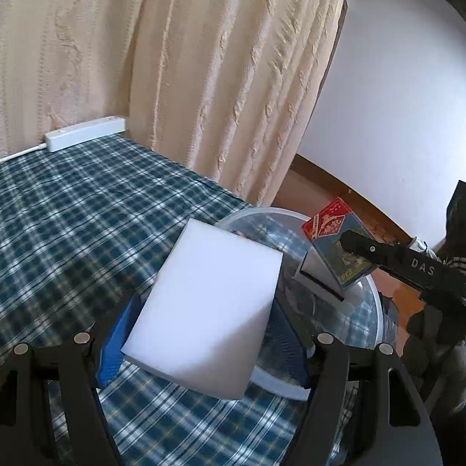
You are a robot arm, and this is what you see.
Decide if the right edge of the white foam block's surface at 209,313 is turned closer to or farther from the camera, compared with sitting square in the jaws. Farther from the camera
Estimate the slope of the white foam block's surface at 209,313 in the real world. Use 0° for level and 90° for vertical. 11 degrees
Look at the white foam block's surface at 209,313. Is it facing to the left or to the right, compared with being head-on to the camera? To the right
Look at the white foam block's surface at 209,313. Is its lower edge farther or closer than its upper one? Closer
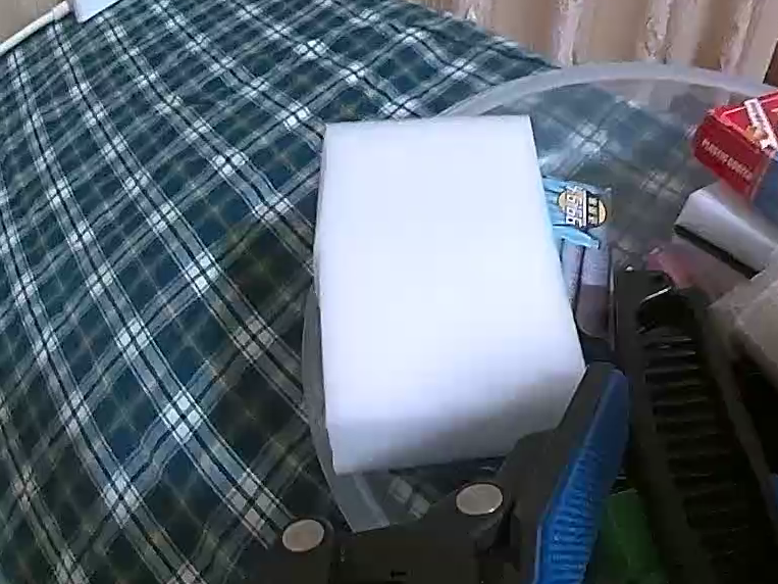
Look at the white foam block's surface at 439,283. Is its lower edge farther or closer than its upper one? Closer
